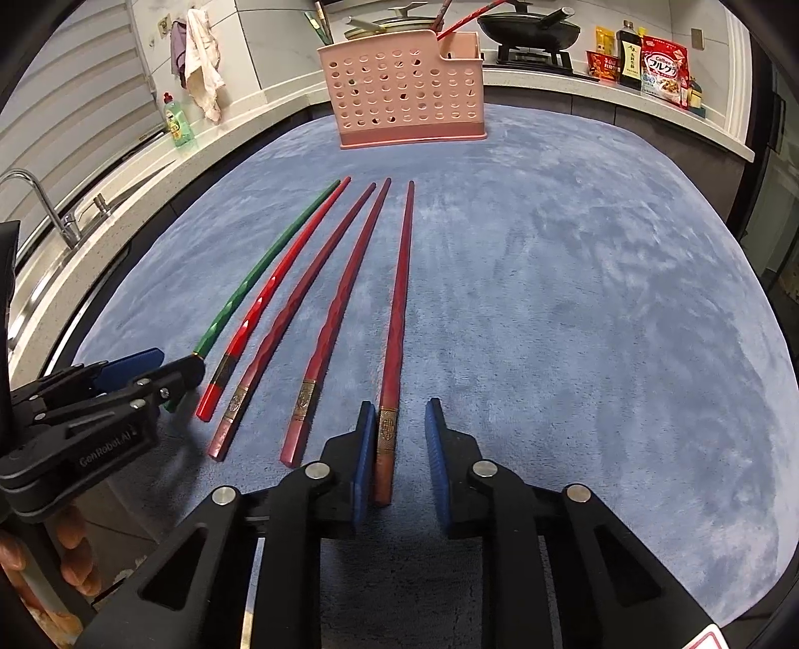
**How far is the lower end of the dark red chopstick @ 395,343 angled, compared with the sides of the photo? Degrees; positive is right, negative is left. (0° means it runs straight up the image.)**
-6

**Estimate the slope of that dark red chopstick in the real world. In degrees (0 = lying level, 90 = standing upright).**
1°.

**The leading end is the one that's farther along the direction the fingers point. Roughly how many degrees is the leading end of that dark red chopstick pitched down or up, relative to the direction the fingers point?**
Up by 39°.

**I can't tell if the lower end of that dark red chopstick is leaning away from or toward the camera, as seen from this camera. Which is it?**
Toward the camera.

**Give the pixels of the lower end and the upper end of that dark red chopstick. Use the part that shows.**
379,505 and 411,181

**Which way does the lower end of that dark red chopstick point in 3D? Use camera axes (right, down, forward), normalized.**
[-0.07, 0.78, -0.62]

